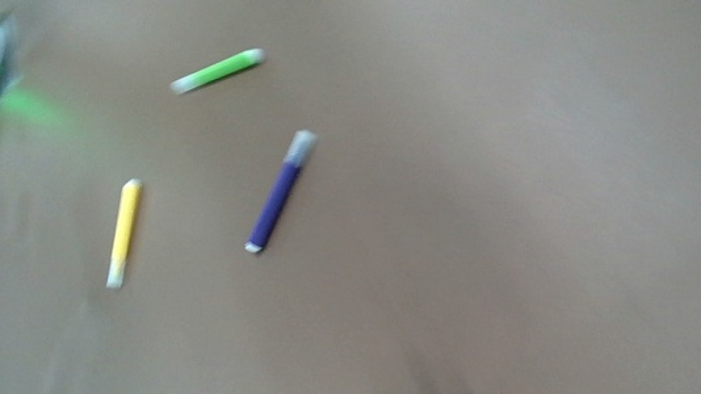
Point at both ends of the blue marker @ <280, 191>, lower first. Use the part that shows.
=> <252, 253> and <308, 130>
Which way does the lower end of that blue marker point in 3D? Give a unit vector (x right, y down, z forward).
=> (-0.42, 0.91, -0.06)
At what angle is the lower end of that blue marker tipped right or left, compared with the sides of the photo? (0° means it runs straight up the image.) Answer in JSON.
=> {"direction": "left", "degrees": 24}
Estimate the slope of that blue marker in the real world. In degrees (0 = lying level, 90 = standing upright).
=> 2 degrees.
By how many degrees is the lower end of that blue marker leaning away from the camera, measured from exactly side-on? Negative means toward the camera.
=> -1
